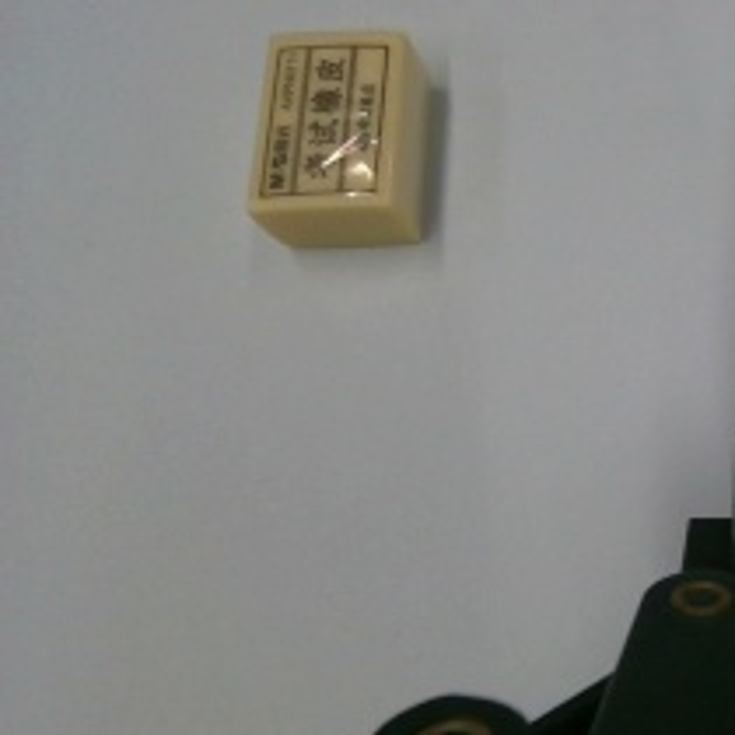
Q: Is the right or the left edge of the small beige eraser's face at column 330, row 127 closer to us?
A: Right.
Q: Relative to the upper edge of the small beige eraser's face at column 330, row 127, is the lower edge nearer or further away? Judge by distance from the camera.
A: Nearer.
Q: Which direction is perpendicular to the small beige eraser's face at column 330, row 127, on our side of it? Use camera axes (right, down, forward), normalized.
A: [-0.40, -0.31, -0.86]
